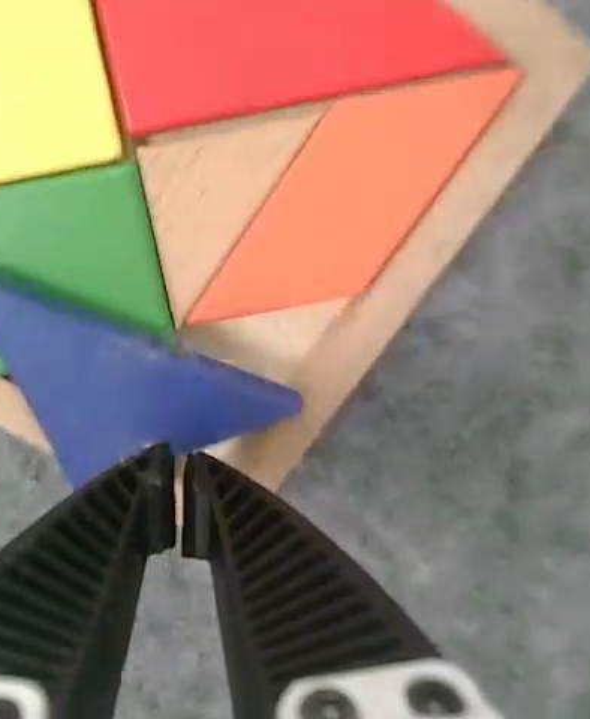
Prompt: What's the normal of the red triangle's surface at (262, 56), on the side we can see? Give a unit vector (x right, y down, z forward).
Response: [0.16, 0.27, -0.95]

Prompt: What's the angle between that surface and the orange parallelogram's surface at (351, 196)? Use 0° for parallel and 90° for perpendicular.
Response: 3 deg.

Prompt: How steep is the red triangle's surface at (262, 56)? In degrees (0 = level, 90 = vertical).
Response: 1 deg.

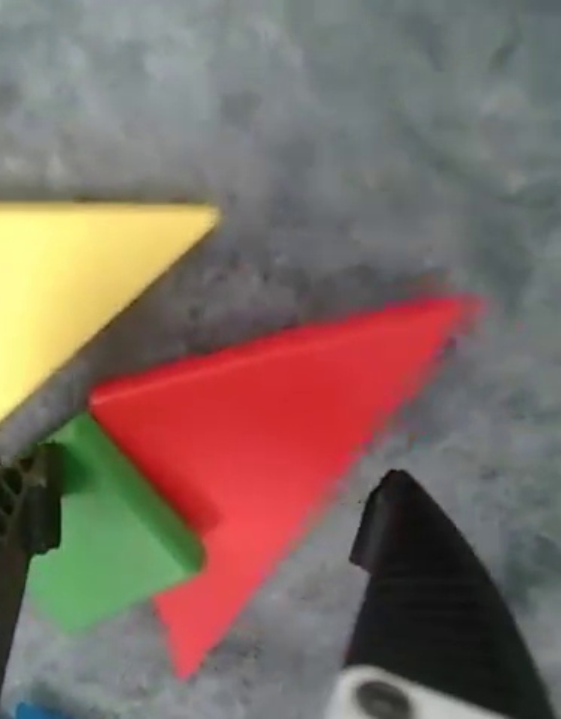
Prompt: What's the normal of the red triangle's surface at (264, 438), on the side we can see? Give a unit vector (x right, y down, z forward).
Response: [0.11, 0.43, -0.90]

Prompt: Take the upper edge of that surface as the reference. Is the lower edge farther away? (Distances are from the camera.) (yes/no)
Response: Yes.

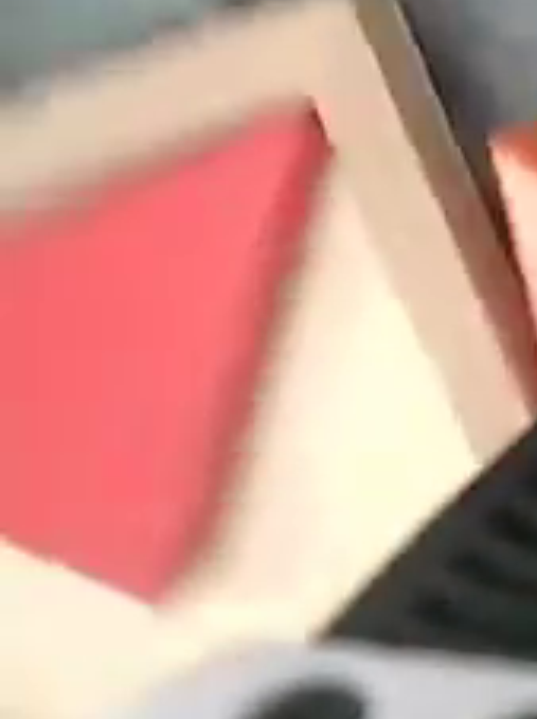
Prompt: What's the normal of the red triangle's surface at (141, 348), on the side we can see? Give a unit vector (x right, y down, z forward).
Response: [-0.50, 0.40, -0.77]

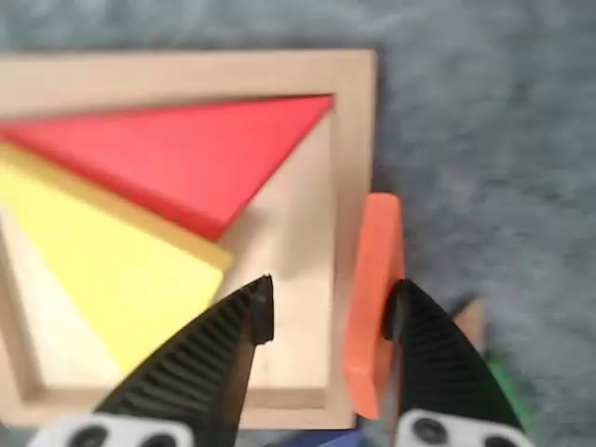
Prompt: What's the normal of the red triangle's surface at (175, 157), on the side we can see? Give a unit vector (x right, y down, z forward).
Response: [-0.03, 0.36, -0.93]

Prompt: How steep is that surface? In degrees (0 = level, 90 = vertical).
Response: 1 deg.

